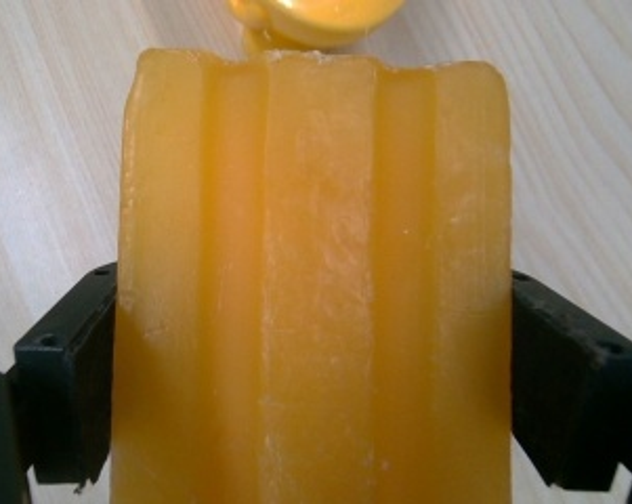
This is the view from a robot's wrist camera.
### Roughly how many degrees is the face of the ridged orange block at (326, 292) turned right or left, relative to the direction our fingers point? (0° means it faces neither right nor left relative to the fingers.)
1 degree left

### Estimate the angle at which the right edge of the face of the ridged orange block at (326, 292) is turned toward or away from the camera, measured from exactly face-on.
8 degrees away from the camera

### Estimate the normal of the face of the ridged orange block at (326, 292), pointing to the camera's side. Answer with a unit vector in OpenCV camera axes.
(0.11, -0.06, -0.99)

